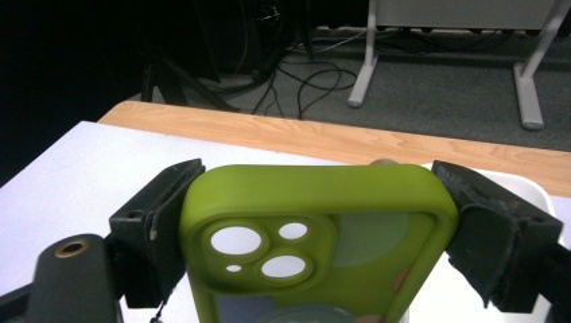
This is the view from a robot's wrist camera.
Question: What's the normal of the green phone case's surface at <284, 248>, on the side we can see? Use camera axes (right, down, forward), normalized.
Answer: (0.10, 0.58, -0.81)

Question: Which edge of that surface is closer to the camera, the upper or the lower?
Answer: The upper edge

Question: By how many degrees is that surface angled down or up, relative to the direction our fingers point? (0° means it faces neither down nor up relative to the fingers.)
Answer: 18° down

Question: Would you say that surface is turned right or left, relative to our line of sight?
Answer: Right

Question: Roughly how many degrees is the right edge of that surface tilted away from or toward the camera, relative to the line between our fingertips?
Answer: 5° away from the camera

